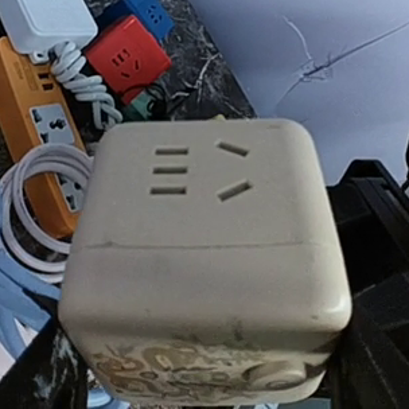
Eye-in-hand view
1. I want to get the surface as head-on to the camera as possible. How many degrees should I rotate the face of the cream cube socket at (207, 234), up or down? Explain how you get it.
Normal (right, down, forward): (-0.01, -0.69, -0.73)
Result: Turn it 40° down
